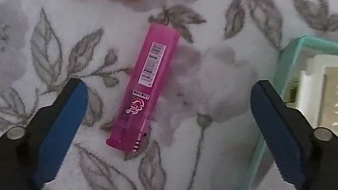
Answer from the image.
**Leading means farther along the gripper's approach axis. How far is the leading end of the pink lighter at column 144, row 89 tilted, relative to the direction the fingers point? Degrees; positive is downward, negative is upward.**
-55

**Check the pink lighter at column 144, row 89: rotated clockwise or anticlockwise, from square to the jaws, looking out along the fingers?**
Clockwise

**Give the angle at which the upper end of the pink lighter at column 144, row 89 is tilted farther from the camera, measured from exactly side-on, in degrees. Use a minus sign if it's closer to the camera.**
1

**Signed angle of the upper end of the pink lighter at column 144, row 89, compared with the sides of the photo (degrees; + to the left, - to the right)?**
-19

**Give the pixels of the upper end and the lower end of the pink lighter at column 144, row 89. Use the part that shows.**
column 166, row 24 and column 121, row 152

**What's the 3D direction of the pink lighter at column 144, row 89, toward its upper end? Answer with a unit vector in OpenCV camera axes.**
(0.31, -0.95, 0.03)

